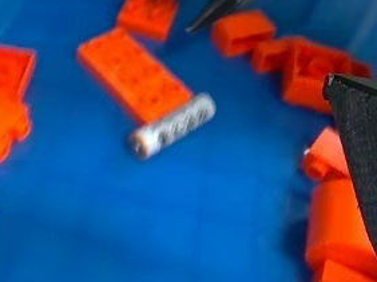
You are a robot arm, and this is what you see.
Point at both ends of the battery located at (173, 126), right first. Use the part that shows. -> (214, 102) and (133, 150)
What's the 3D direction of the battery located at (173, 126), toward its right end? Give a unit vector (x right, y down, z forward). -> x=0.70, y=-0.44, z=0.57
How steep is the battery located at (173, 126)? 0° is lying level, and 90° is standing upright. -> 5°
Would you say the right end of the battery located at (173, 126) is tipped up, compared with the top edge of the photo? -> yes
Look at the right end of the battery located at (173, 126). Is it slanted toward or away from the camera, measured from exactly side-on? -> away
